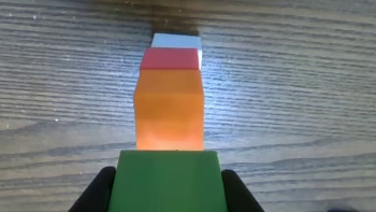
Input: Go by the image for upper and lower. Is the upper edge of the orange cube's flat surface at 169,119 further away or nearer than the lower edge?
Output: Nearer
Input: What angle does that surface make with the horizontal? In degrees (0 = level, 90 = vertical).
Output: 8°
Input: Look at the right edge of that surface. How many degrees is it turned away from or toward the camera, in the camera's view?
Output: Toward by 5°
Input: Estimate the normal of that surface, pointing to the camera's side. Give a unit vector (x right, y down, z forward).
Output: x=-0.02, y=0.30, z=-0.95
